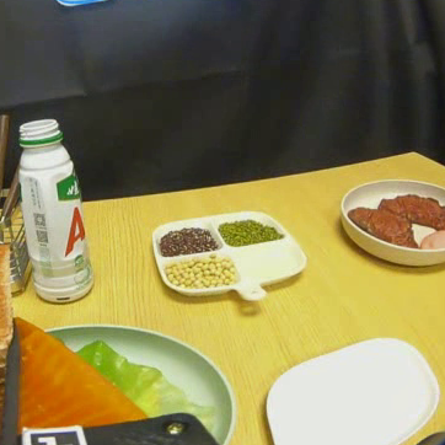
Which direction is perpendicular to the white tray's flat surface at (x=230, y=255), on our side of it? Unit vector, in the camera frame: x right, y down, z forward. x=0.01, y=-0.87, z=-0.49
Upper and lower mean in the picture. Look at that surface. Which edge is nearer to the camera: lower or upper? Lower.
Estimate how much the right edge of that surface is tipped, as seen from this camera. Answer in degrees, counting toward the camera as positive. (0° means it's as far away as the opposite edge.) -4
